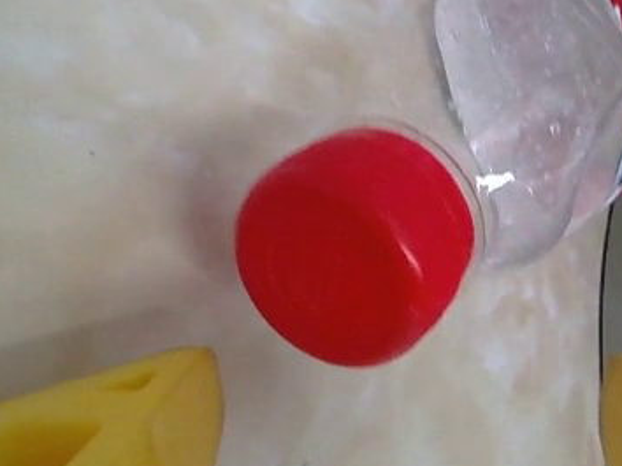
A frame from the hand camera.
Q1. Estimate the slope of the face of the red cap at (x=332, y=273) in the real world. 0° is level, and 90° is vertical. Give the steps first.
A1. Normal (right, down, forward): (-0.47, 0.41, -0.78)
Up: (0.72, -0.01, -0.69)
Result: 79°

